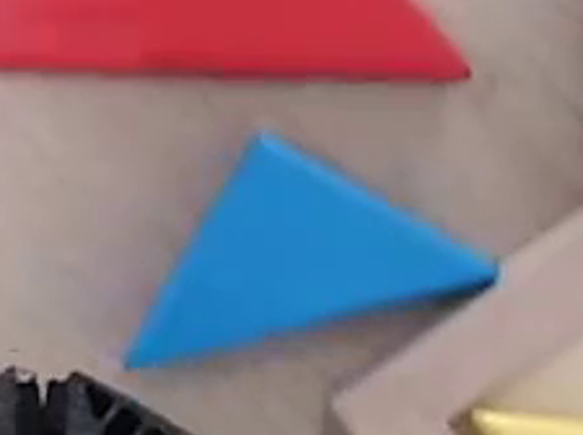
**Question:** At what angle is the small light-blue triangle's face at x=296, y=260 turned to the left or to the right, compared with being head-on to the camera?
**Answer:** 4° right

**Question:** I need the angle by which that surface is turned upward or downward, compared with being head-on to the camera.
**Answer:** 6° down

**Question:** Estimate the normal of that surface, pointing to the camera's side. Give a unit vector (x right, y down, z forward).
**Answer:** (0.07, 0.07, -0.99)

